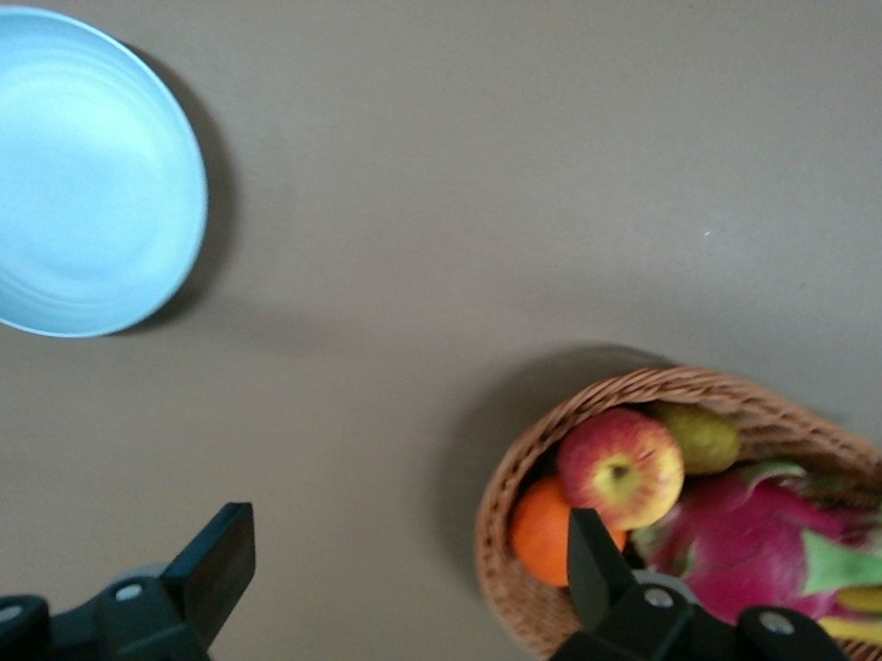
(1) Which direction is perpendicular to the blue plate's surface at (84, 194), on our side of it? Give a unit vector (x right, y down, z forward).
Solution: x=-0.03, y=0.21, z=-0.98
